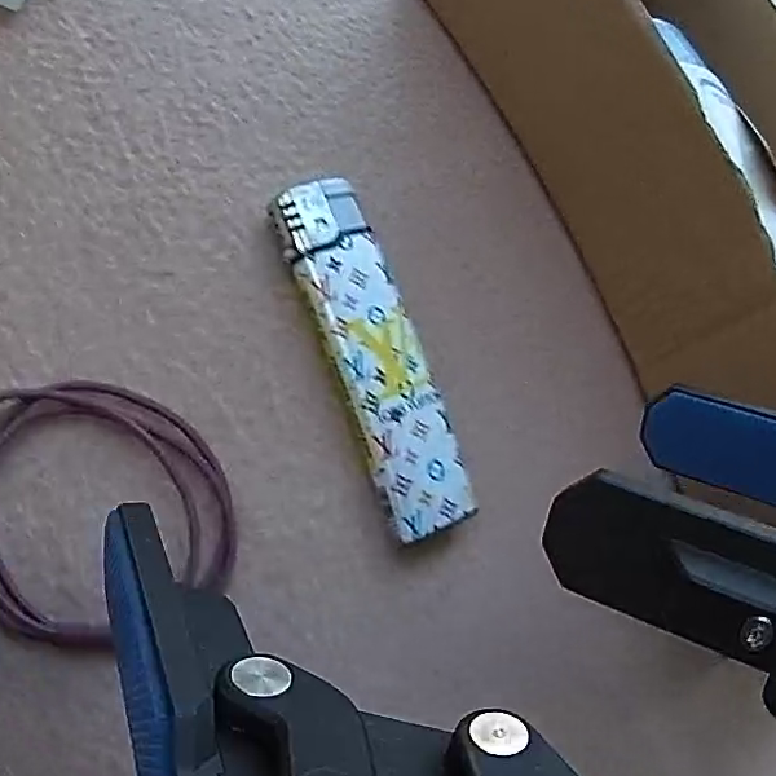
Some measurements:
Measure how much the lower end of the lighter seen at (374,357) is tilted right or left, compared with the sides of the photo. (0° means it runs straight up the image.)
22 deg right
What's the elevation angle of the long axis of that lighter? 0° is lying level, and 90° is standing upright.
0 deg
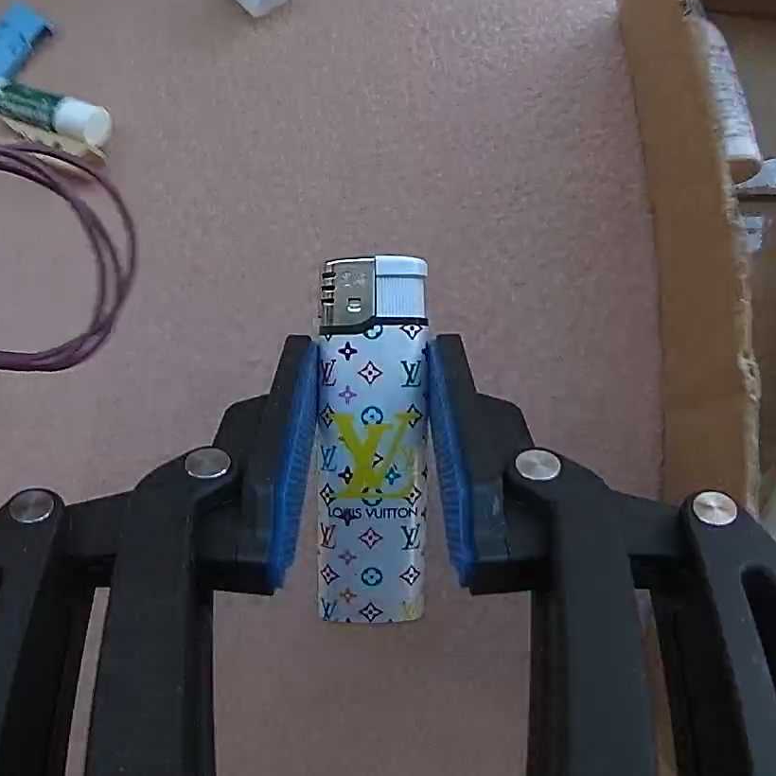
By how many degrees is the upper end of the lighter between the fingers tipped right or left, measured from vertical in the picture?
2 deg left
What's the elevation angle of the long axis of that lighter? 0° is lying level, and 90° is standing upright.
7 deg
